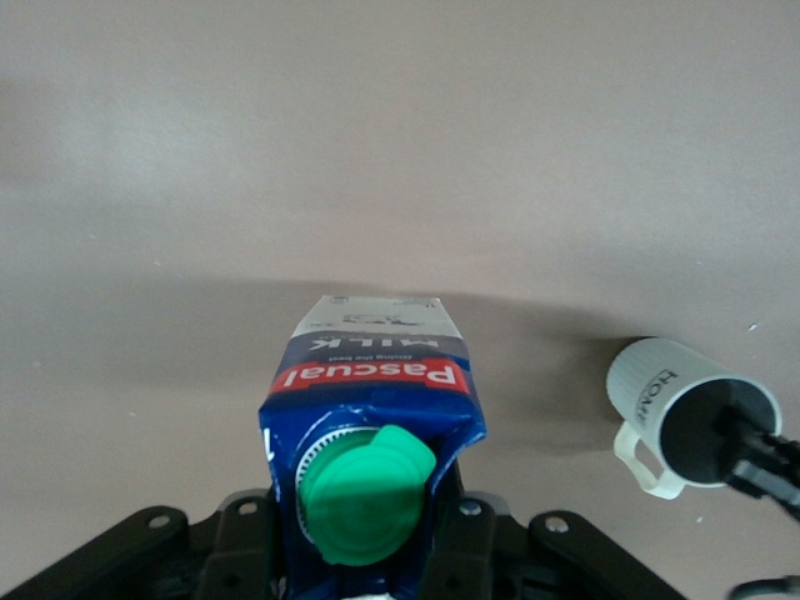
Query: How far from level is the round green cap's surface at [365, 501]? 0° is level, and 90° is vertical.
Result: 12°.
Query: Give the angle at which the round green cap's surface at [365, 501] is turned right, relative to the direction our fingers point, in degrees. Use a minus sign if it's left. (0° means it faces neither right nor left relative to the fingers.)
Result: 10
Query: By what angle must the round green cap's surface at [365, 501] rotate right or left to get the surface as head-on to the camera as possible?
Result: Turn it 6° left.
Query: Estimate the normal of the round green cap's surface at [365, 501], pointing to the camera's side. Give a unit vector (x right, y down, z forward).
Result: (0.16, 0.03, -0.99)
